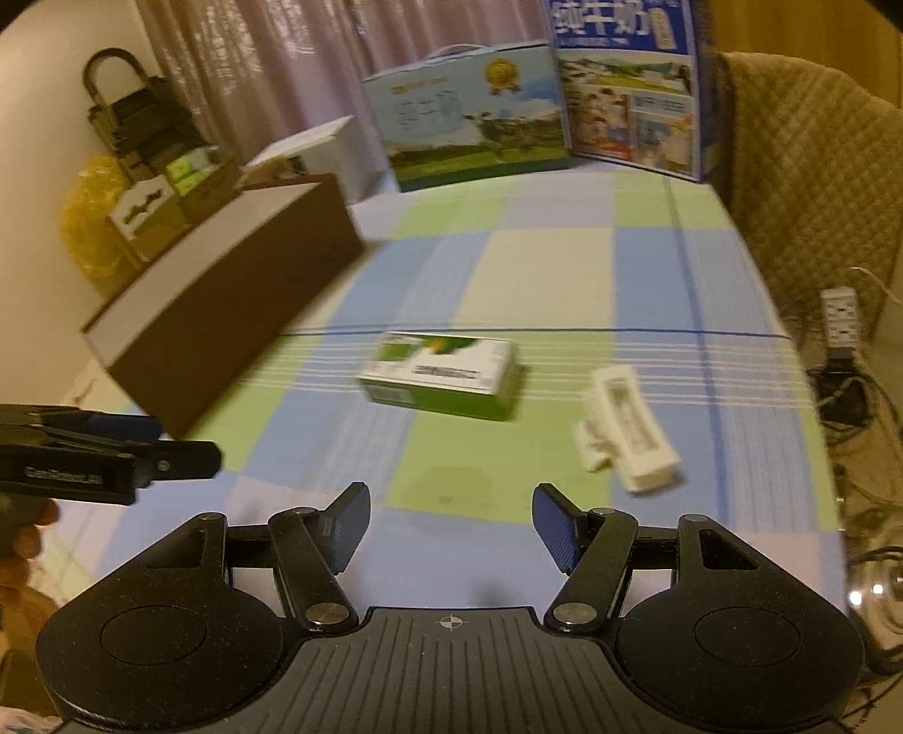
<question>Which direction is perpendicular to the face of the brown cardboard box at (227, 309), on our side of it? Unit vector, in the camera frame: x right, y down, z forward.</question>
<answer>[0.82, 0.27, -0.50]</answer>
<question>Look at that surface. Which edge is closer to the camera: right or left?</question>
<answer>Left</answer>
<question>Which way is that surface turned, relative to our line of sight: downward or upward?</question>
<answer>Down</answer>
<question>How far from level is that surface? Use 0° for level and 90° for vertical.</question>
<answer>88°</answer>
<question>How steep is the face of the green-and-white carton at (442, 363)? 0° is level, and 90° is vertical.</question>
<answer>0°</answer>
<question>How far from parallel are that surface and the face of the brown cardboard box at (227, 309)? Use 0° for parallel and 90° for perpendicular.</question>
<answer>88°</answer>
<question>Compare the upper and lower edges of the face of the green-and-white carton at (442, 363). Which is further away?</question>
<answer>Upper</answer>
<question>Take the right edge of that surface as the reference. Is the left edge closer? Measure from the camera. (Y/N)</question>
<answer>N</answer>
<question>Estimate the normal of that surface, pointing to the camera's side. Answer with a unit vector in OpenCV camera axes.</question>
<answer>[-0.25, -0.67, -0.70]</answer>
